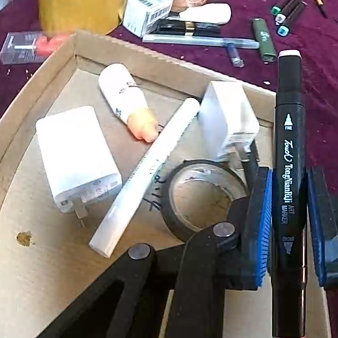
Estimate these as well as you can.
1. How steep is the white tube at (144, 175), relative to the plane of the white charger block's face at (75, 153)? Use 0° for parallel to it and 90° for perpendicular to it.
1 deg
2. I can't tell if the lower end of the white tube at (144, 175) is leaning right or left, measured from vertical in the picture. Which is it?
left
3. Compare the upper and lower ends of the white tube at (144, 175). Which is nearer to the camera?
lower
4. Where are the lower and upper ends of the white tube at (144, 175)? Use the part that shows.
(98, 252) and (196, 99)
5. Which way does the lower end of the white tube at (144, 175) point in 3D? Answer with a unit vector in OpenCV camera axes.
[-0.47, 0.74, -0.48]
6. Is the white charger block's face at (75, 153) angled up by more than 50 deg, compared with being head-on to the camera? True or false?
false
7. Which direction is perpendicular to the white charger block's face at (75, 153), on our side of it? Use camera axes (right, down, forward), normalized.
[0.13, -0.46, -0.88]
